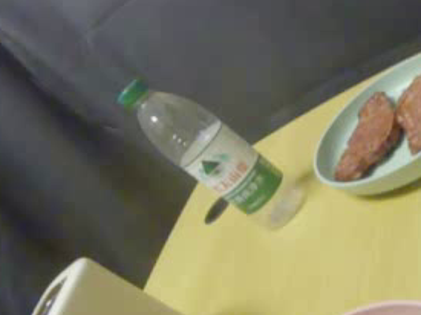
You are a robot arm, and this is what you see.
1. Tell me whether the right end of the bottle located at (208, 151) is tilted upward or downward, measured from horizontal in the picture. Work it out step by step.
Ends: right (294, 215); left (124, 88)
Result: Downward.
